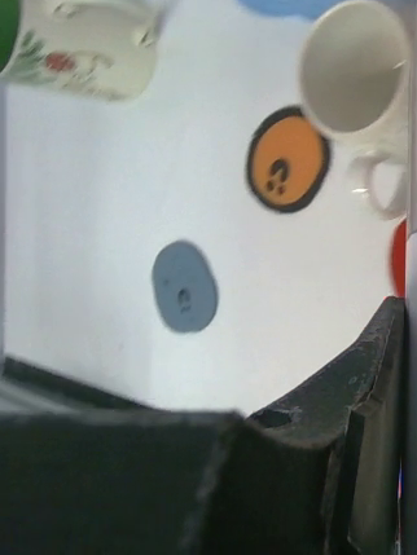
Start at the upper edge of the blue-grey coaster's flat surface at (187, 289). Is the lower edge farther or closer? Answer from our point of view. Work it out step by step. Normal (right, down, forward): x=-0.79, y=0.07, z=-0.61
Result: farther
